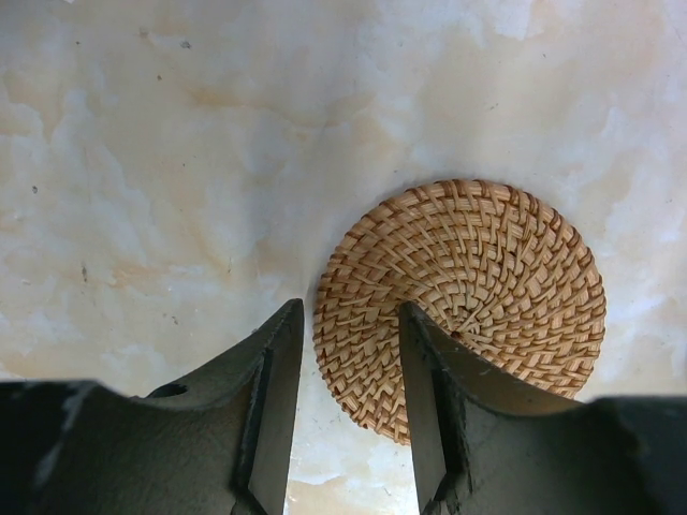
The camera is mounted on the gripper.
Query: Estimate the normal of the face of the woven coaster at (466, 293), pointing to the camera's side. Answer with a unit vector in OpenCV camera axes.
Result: [-0.05, 0.22, -0.97]
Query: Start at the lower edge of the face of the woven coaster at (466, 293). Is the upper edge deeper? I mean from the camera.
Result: No.
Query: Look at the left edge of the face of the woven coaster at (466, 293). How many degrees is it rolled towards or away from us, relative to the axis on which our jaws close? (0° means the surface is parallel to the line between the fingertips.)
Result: 1 degree away from us.
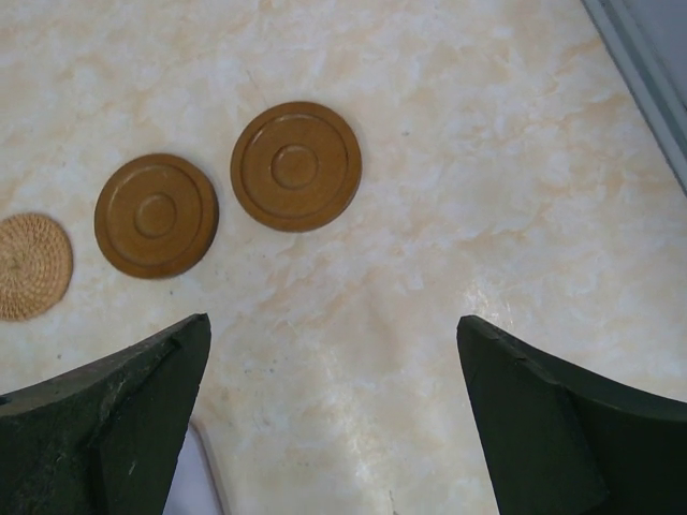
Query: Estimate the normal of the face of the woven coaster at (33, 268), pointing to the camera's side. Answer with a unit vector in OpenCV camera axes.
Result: [-0.14, -0.13, -0.98]
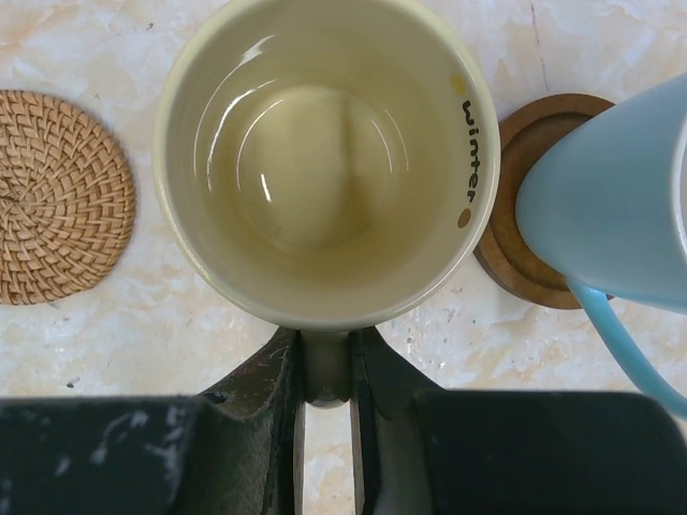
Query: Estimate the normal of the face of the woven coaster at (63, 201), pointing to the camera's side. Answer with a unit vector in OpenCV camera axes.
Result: [0.12, 0.04, -0.99]
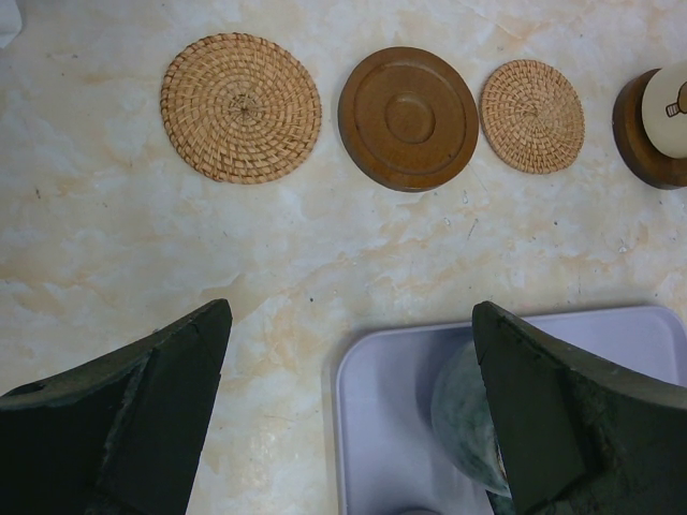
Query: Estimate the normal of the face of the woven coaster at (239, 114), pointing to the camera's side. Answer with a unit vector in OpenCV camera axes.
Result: [0.24, -0.10, -0.97]
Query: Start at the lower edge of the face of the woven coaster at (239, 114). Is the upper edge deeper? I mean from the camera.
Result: Yes.
